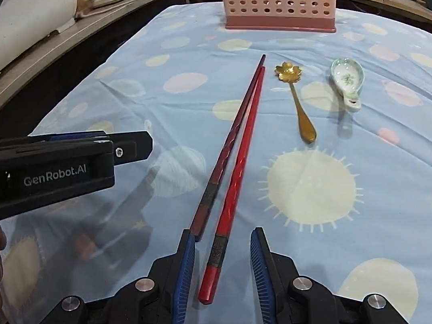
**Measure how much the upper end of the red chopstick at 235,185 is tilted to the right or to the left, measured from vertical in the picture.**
right by 14°

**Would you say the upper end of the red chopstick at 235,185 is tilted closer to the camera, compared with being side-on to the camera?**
nope

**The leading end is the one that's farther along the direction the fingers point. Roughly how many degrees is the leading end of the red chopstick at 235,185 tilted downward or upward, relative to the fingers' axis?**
up by 38°

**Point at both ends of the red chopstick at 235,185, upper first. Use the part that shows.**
263,66 and 204,304

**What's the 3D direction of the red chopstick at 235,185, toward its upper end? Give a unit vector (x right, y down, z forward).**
(0.24, -0.74, 0.63)

